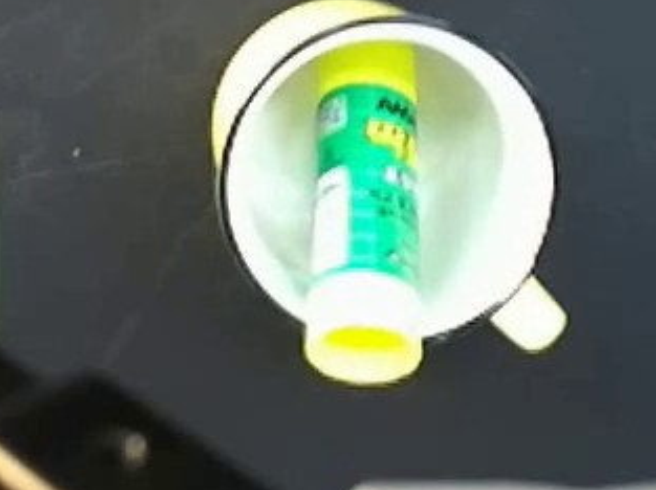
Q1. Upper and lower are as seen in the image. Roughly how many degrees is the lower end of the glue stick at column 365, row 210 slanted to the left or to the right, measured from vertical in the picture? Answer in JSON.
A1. {"direction": "none", "degrees": 0}

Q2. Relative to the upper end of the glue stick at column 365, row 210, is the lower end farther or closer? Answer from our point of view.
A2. closer

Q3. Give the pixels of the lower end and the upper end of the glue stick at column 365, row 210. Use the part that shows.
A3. column 365, row 384 and column 366, row 42

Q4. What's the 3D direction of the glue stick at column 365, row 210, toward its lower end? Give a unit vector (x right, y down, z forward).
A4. x=-0.03, y=0.82, z=-0.58

